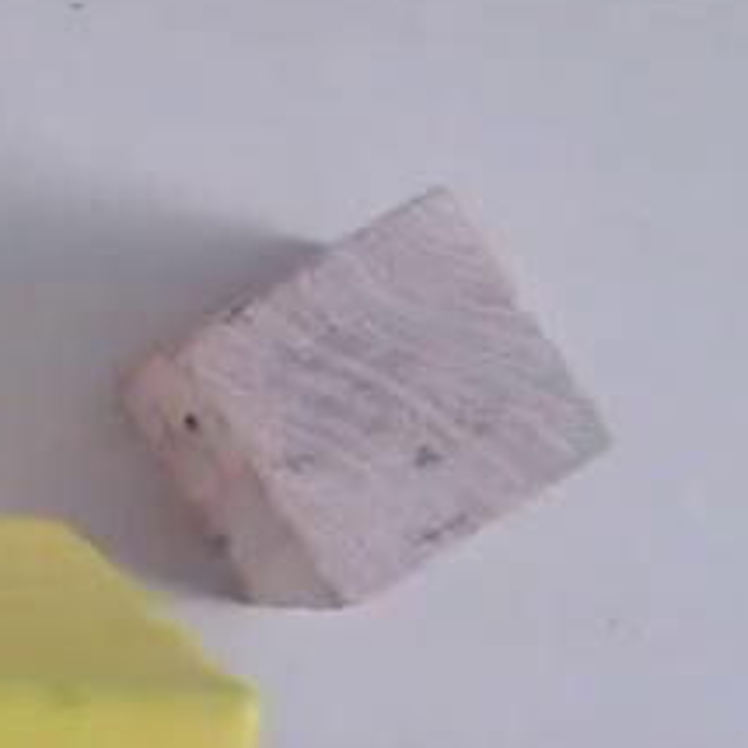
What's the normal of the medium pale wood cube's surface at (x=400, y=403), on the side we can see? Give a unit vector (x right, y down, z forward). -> [0.28, -0.12, -0.95]
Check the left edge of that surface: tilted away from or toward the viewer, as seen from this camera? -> Toward.
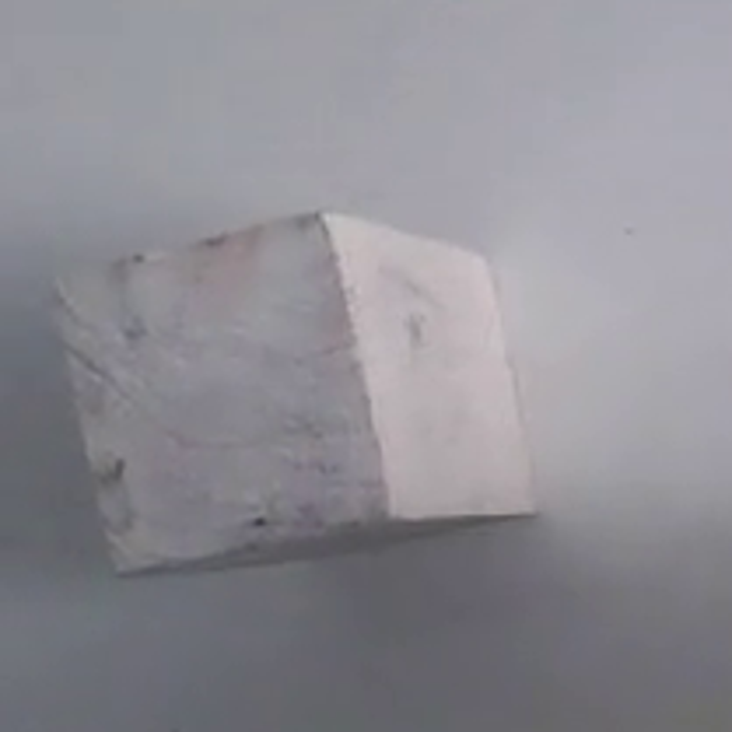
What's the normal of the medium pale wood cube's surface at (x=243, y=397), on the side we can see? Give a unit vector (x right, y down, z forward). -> [-0.52, -0.03, -0.85]
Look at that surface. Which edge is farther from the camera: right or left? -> Left.
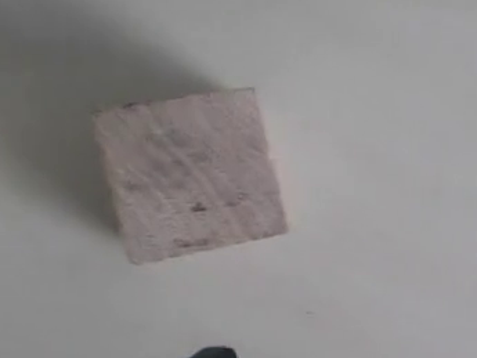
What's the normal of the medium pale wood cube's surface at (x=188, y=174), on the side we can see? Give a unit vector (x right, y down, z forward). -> [-0.06, -0.03, -1.00]
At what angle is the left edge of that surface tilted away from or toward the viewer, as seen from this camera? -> Away by 7 deg.
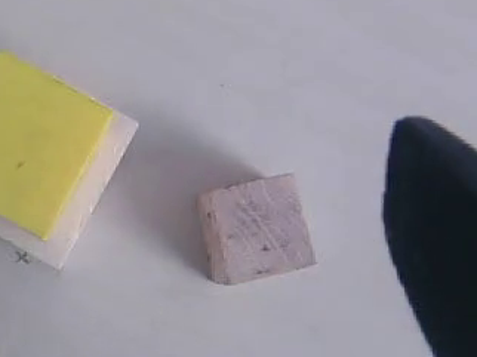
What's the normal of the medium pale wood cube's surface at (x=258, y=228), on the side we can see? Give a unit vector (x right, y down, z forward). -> [0.16, -0.08, -0.98]
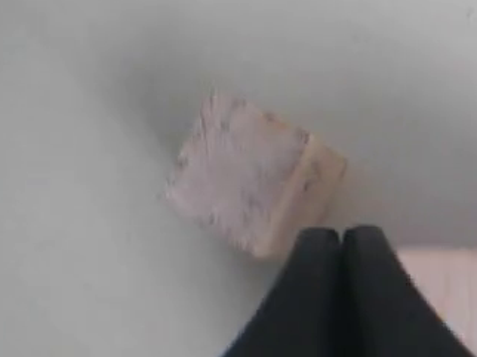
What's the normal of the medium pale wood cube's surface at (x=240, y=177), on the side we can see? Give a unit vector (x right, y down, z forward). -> [-0.41, -0.15, -0.90]
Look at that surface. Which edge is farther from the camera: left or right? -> Left.
